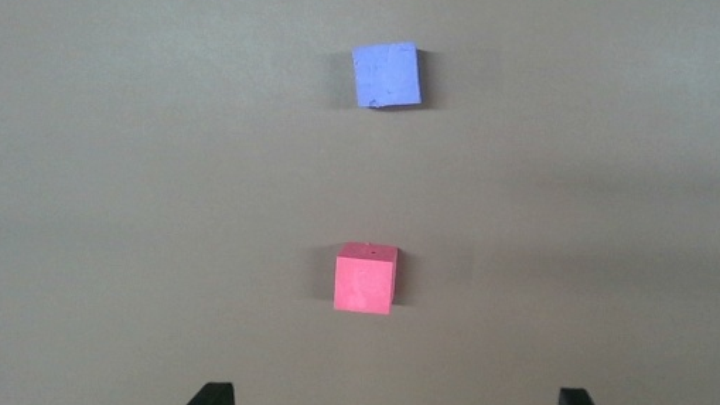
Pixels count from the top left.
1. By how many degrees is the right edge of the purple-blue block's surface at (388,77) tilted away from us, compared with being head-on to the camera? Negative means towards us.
-5
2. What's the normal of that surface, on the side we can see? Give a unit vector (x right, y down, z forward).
[-0.13, 0.18, -0.98]
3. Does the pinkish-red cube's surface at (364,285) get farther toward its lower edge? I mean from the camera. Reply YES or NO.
YES
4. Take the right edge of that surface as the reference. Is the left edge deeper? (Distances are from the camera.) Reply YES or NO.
YES
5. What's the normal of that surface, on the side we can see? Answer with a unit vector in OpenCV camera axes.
[-0.18, 0.16, -0.97]
